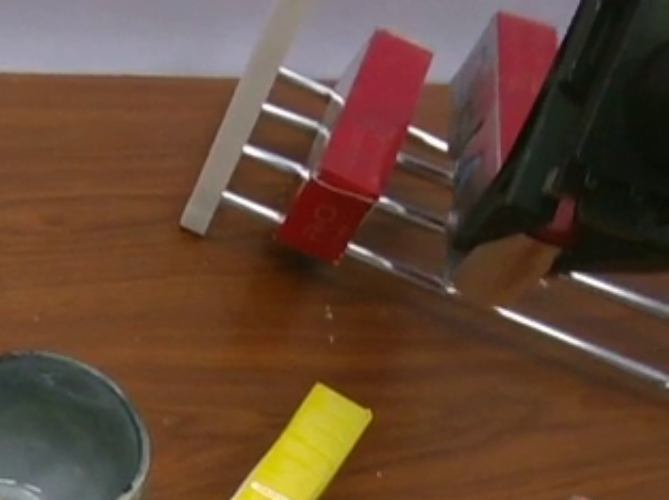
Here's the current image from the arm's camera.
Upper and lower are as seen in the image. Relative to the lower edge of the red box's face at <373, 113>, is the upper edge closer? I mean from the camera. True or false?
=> False.
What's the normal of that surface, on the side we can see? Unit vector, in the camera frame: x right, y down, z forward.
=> (0.39, -0.73, -0.56)
